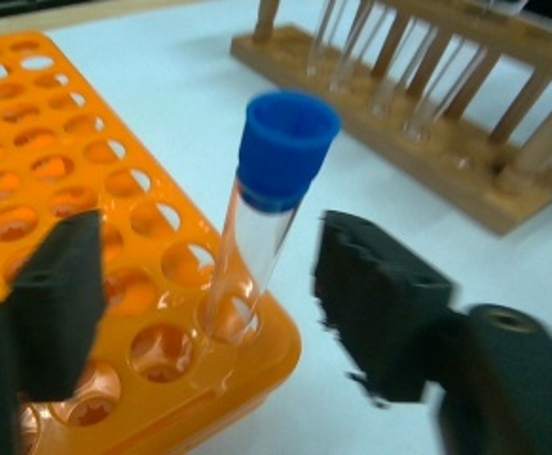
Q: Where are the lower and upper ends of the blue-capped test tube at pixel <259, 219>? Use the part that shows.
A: <220, 340> and <301, 93>
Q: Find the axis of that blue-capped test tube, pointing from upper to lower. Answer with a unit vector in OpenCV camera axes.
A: x=-0.25, y=0.67, z=0.70
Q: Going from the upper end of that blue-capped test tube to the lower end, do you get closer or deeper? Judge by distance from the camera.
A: Deeper
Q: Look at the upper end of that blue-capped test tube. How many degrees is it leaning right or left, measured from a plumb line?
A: Right by 2°
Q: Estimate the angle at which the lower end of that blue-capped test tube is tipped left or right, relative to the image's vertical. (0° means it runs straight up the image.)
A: Left by 18°
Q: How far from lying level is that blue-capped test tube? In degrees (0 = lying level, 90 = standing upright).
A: 88°
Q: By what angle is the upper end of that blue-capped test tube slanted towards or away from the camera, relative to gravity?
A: 0°
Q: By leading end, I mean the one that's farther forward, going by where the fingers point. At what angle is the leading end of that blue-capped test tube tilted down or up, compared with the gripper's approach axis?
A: Down by 60°
